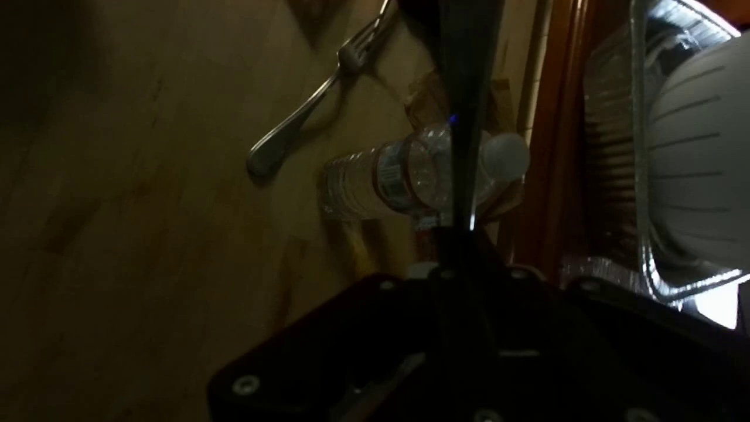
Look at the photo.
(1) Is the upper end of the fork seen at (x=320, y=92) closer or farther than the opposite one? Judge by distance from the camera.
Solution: Farther
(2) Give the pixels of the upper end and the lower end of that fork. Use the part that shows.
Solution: (x=394, y=5) and (x=250, y=174)
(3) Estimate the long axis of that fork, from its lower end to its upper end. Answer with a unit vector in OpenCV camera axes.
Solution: (0.51, -0.76, 0.40)
